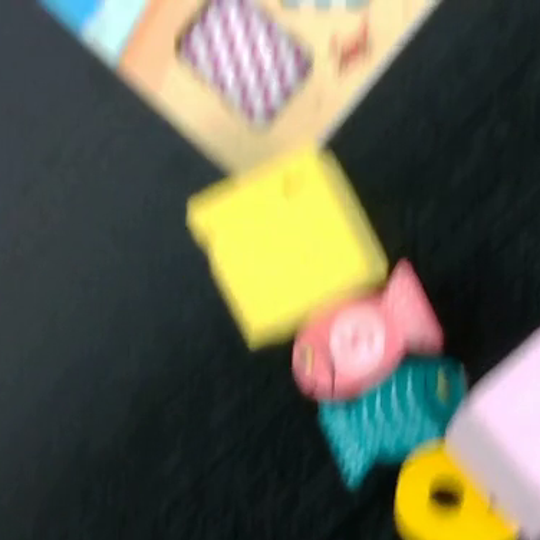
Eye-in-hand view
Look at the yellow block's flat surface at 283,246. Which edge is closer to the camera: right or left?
Right
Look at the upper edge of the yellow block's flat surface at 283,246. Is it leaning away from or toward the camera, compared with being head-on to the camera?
Away
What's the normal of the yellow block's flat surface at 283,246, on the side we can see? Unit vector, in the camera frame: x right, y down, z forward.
[-0.25, -0.14, -0.96]
